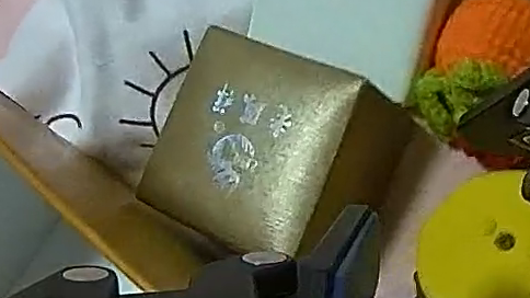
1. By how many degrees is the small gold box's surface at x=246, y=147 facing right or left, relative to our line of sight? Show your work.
Normal (right, down, forward): (-0.45, -0.24, -0.86)
Result: 29° left
